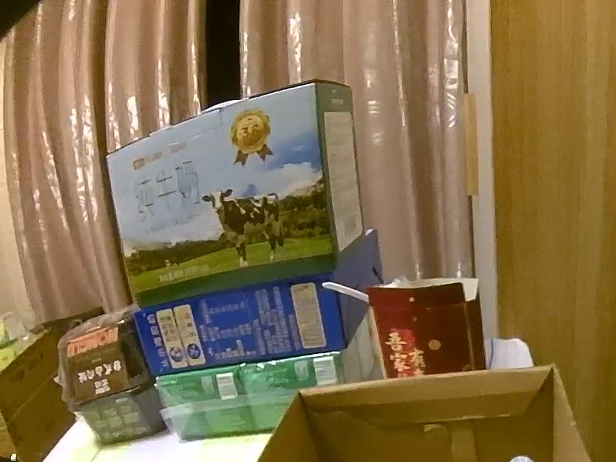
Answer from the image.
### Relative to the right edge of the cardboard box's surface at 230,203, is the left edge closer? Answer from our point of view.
No.

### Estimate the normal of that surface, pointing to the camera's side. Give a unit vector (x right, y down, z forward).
[-0.33, 0.20, -0.92]

